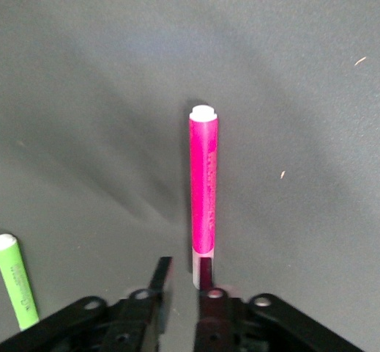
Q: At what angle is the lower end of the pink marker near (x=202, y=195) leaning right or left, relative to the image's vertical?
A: left by 1 degree
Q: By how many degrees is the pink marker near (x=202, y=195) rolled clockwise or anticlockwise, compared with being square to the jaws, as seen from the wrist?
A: clockwise by 2 degrees
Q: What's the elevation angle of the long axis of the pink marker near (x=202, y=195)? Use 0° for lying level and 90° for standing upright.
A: 2 degrees
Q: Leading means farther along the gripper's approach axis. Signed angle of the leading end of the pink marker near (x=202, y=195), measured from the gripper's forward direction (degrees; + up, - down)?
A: -67
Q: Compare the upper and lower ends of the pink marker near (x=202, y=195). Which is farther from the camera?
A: the lower end
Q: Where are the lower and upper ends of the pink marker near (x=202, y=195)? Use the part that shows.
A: (x=201, y=287) and (x=204, y=105)
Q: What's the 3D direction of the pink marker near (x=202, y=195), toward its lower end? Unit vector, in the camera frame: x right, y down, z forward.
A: [0.01, 0.89, 0.47]
